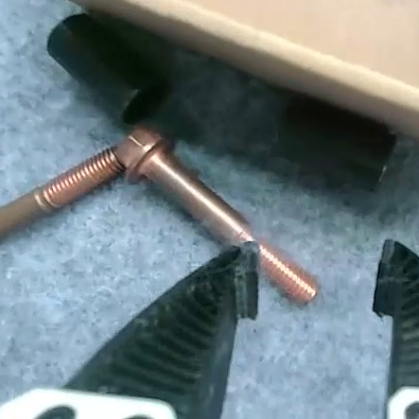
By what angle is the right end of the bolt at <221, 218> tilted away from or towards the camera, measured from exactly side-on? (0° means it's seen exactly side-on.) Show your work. Ends: right <315, 296>; left <124, 138>
Axis, left to right (right, down, forward): [0.76, 0.64, -0.05]
Result: 1° towards
